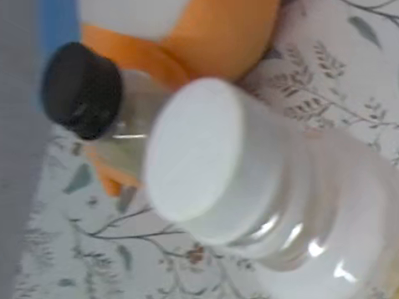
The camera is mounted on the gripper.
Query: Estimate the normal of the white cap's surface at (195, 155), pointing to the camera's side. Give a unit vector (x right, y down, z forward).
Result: x=-0.77, y=-0.40, z=-0.50
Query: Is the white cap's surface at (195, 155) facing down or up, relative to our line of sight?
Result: Up.
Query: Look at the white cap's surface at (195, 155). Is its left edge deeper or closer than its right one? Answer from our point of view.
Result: Deeper.
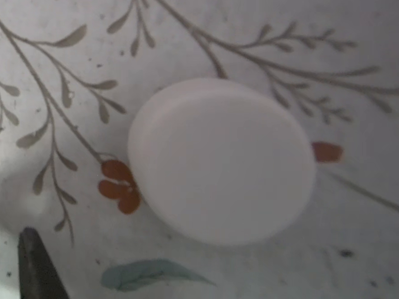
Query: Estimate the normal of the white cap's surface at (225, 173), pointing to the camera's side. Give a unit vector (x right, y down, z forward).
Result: x=0.30, y=0.26, z=-0.92
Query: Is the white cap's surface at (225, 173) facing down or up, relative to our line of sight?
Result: Down.
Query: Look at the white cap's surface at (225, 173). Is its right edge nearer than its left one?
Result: No.
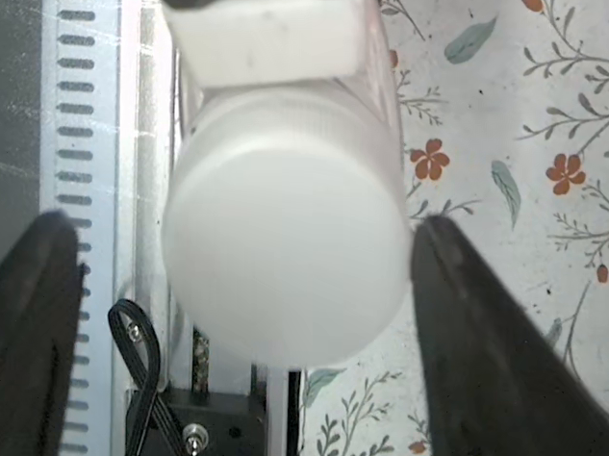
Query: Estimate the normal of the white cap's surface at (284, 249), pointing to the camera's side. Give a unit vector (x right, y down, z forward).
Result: x=-0.03, y=0.59, z=-0.81
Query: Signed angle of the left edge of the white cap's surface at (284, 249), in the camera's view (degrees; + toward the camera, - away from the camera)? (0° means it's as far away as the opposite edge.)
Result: -4
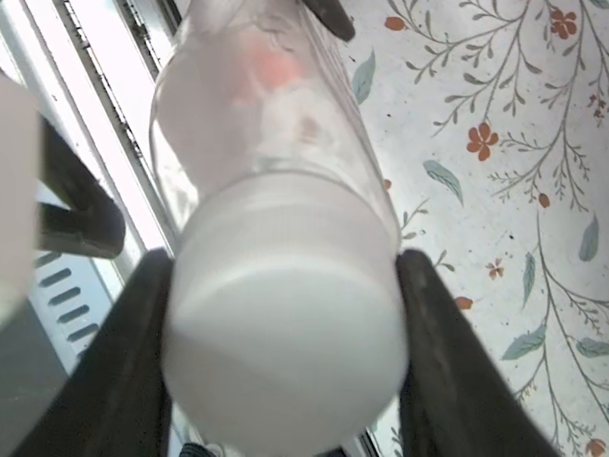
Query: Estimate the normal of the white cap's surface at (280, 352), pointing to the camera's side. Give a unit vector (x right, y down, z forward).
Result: x=0.05, y=0.56, z=-0.83
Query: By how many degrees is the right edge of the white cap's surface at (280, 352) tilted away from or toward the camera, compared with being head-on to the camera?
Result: 1 degree away.
